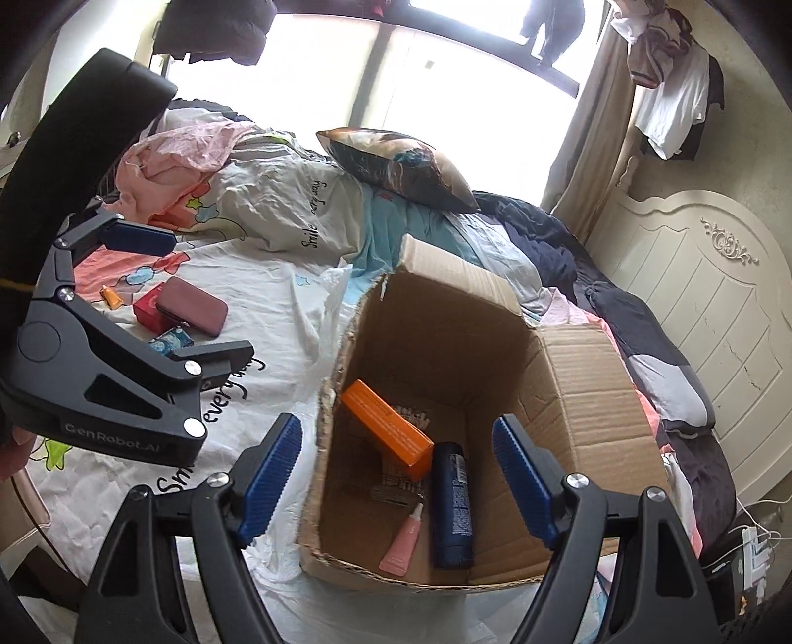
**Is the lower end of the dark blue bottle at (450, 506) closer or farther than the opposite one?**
closer

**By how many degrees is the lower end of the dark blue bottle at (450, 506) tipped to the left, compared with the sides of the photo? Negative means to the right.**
-5

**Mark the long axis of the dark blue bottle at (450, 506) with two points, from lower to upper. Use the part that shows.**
(454, 570) and (444, 442)

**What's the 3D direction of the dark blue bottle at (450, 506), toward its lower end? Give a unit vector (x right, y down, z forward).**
[-0.01, 0.60, -0.80]

